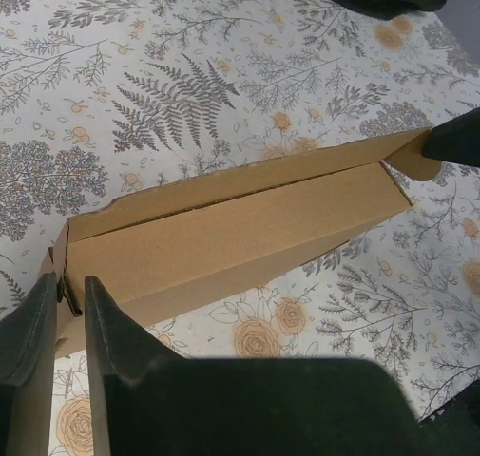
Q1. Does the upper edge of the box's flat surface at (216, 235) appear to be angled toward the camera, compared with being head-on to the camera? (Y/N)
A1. N

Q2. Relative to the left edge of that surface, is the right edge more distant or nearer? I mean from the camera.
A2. more distant

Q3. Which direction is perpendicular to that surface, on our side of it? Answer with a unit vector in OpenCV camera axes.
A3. x=0.56, y=-0.32, z=-0.76

